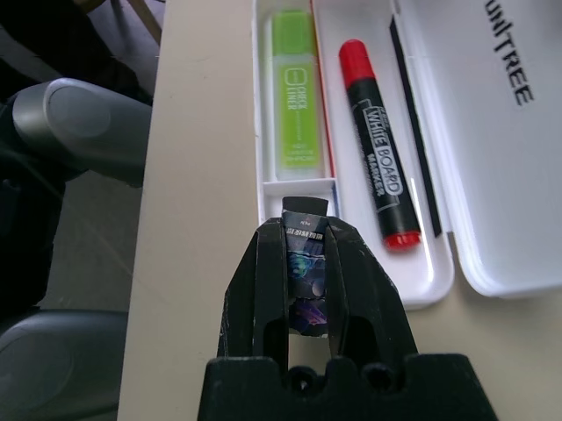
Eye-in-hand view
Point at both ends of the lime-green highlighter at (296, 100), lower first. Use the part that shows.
(298, 179) and (293, 10)
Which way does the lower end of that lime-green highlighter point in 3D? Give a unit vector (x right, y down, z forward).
[0.01, 0.94, -0.33]
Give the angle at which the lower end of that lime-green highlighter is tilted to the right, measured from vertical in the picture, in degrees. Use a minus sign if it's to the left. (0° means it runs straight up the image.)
2
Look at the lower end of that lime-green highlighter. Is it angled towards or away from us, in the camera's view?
towards us
